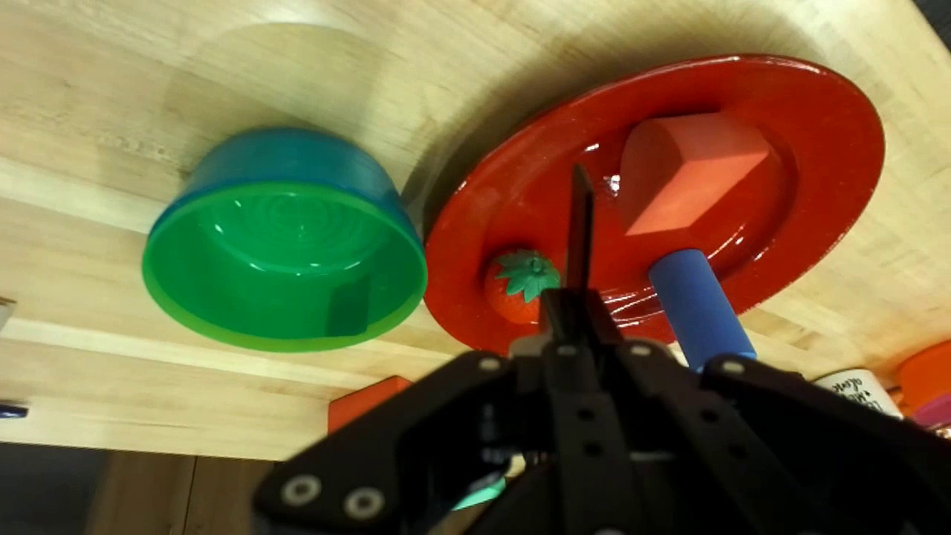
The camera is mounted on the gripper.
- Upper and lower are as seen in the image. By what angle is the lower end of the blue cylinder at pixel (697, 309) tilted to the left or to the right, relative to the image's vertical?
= 24 degrees to the right.
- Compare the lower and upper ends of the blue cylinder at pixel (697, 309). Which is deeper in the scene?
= The upper end.
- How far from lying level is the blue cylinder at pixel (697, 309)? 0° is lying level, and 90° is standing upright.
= 87 degrees.
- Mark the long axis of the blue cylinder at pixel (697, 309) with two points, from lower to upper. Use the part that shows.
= (723, 368) and (672, 253)
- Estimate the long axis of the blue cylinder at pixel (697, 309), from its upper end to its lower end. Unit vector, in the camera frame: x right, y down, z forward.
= x=0.15, y=0.81, z=-0.56
